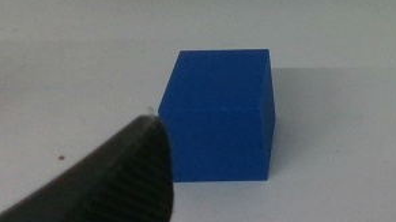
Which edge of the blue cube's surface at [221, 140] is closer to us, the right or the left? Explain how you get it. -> Normal (right, down, forward): x=-0.13, y=0.69, z=-0.71
Result: the right edge
